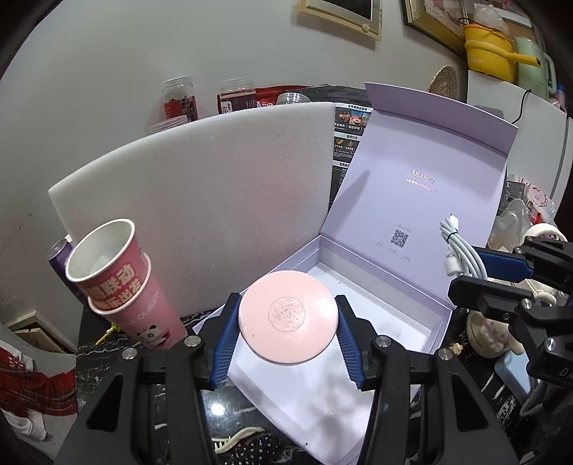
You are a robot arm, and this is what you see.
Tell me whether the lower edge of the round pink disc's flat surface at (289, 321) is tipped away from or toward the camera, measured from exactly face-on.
toward the camera
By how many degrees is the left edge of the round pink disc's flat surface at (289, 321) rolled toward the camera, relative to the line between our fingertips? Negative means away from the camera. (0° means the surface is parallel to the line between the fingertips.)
-1
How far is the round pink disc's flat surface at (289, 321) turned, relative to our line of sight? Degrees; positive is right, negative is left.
1
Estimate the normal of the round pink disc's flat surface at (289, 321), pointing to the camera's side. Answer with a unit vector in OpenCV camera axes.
(0.00, -0.62, -0.78)
